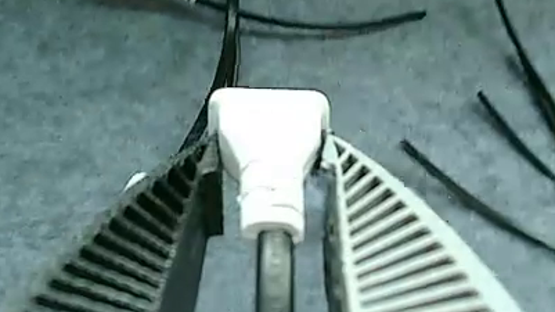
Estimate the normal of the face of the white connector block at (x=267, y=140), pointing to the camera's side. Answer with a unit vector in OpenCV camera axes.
[0.02, -0.66, -0.76]
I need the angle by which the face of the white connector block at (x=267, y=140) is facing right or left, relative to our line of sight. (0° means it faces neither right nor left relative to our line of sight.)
0°
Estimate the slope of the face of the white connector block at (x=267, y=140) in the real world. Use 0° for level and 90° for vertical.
25°
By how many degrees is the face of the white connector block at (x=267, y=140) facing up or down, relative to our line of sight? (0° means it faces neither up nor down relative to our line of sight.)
up by 42°
